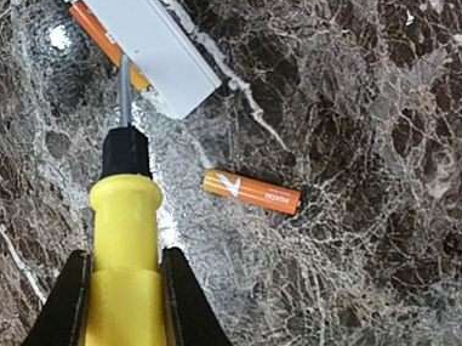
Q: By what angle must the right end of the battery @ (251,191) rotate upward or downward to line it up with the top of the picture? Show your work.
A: Ends: right (299,204); left (204,178)
Result: Turn it up by 15 deg.
